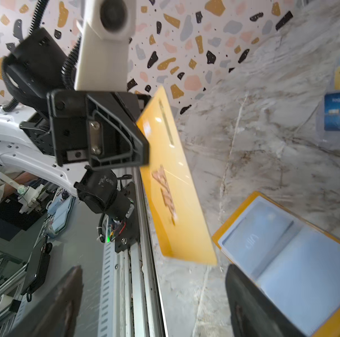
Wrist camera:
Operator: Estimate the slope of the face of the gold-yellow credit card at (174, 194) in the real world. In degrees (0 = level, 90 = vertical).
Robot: 46 deg
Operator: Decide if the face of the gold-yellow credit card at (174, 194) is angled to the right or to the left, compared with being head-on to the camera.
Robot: to the left
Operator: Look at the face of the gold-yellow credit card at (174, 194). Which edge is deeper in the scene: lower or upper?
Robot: the lower edge
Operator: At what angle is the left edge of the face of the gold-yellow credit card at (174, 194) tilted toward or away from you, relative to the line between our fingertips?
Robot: 61 deg away from me
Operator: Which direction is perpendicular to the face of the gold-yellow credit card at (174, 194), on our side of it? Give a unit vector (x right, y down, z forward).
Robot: (-0.82, 0.13, -0.55)
